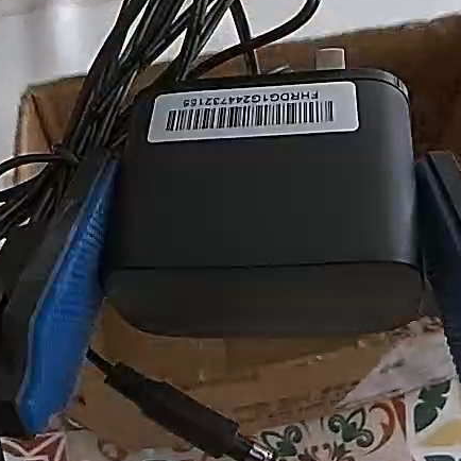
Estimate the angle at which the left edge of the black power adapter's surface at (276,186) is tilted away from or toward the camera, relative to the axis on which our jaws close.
Away from the camera by 6 degrees

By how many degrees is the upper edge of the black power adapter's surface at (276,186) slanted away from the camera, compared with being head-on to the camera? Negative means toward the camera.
26

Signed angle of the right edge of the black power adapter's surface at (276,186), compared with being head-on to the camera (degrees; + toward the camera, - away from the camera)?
5

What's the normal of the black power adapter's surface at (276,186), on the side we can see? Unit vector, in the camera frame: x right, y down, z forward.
(-0.14, -0.37, -0.92)

